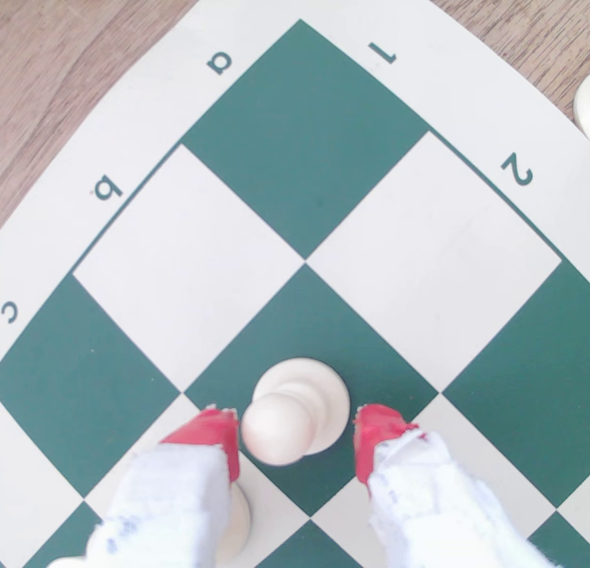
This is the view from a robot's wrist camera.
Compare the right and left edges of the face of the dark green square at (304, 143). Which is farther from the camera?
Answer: Left.
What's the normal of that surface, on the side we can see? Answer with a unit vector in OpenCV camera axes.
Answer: [-0.16, -0.03, -0.99]
